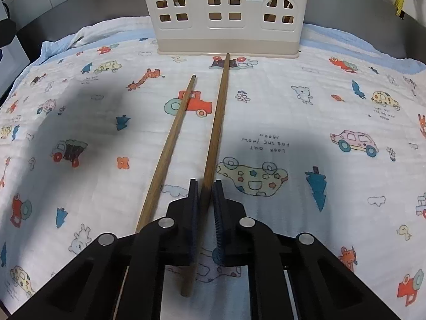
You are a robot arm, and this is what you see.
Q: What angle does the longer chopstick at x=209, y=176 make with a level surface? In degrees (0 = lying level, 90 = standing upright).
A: 1°
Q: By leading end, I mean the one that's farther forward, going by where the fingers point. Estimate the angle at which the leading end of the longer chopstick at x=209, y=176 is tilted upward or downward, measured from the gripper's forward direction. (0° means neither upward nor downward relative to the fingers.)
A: Up by 41°
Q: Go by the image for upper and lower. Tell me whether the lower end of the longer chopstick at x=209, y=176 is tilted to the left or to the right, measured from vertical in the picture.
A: Left
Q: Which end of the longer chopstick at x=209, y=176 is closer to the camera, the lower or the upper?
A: Lower
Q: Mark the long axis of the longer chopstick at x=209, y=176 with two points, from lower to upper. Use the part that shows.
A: x=187, y=297 and x=228, y=53
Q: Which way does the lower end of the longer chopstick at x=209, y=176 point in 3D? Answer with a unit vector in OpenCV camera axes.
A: [-0.14, 0.88, -0.46]
